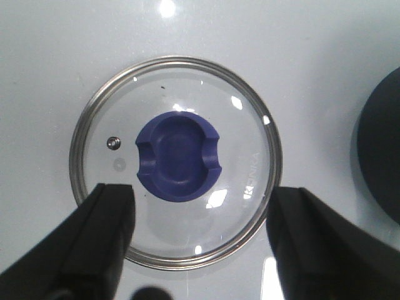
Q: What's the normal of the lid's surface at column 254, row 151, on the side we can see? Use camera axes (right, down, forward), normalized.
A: x=0.08, y=-0.11, z=-0.99
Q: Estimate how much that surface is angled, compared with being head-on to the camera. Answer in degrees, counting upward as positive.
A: 6
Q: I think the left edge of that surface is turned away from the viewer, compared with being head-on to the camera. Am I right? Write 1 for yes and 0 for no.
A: 0
